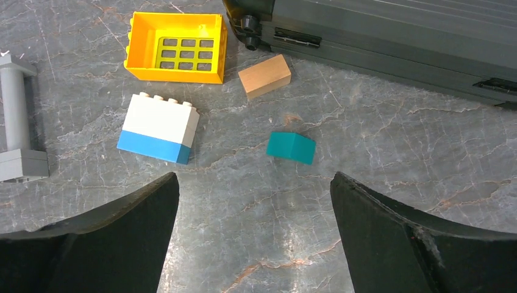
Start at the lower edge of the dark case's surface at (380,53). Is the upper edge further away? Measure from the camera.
No
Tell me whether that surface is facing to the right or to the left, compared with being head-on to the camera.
To the left
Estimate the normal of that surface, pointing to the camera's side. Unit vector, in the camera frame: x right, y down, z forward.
x=-0.25, y=0.97, z=-0.03
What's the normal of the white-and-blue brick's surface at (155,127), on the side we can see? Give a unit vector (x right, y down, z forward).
x=-0.06, y=-0.14, z=-0.99
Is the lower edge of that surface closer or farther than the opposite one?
Closer
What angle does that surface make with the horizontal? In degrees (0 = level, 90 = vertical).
1°
